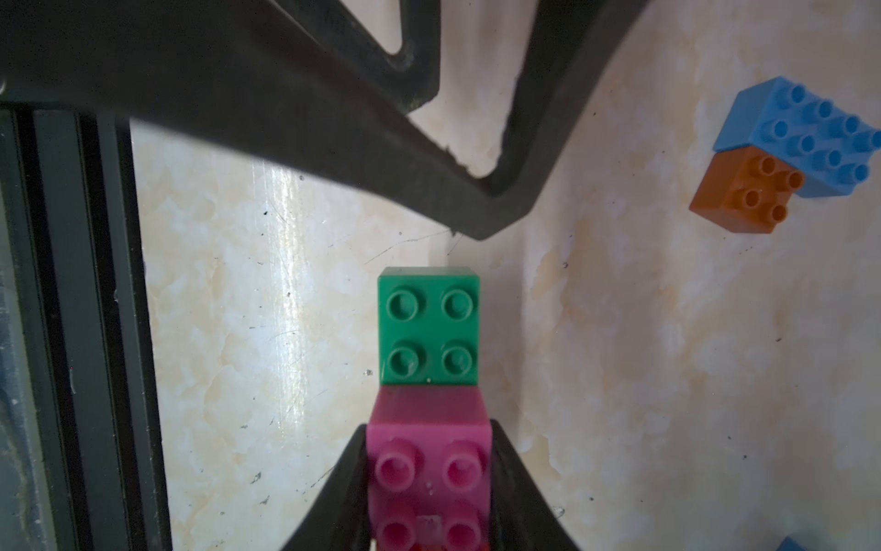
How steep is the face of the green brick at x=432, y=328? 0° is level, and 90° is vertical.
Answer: 6 degrees.
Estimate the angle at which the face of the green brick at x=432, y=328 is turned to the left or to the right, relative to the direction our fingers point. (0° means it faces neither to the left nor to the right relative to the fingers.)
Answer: Right by 3 degrees.
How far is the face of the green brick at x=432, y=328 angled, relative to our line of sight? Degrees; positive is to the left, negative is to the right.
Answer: -3
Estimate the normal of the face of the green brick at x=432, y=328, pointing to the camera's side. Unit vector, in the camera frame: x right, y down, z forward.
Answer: x=0.08, y=0.04, z=-1.00
